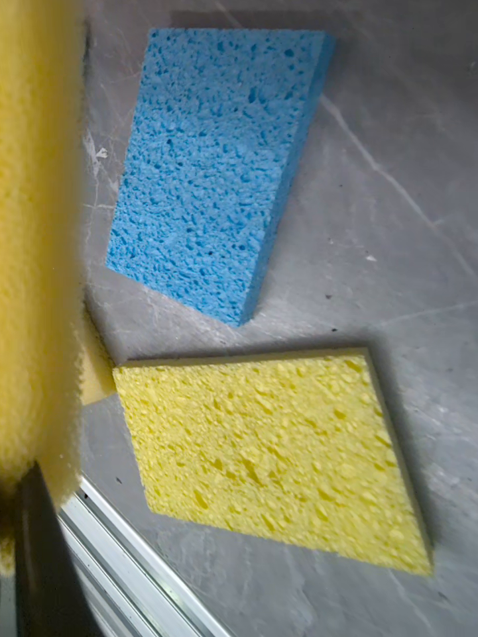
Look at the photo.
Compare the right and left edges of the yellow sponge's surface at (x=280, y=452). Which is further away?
The left edge
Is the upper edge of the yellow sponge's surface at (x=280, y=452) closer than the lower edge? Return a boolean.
True
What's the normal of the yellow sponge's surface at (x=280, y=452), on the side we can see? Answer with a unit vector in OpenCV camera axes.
(-0.36, 0.24, -0.90)
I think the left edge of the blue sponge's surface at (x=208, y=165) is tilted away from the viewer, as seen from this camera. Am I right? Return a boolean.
True
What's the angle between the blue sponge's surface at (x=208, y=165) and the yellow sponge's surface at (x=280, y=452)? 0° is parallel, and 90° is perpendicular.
1°
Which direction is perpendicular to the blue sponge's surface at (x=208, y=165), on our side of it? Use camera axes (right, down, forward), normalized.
(-0.37, 0.25, -0.89)
